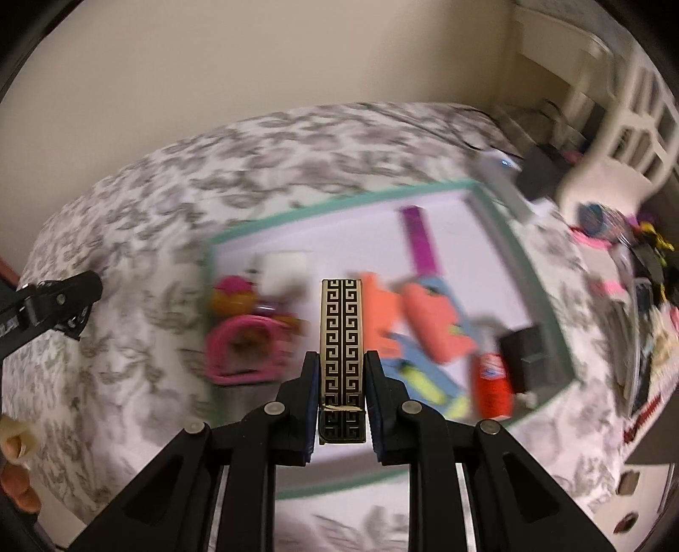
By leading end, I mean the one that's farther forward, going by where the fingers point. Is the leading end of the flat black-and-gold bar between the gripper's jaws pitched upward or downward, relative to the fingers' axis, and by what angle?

50 degrees up

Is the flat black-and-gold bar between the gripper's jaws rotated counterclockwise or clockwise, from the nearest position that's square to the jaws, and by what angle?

1 degree CW

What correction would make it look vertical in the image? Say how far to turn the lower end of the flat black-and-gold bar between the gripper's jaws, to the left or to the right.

0 degrees

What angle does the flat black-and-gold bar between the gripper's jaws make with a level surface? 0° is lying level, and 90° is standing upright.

1 degree

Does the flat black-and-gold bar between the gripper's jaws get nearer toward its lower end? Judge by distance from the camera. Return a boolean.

true

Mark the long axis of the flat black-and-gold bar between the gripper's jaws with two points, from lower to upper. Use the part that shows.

(341, 444) and (342, 278)

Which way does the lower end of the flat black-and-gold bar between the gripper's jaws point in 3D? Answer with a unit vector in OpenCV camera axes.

x=-0.01, y=0.88, z=-0.48

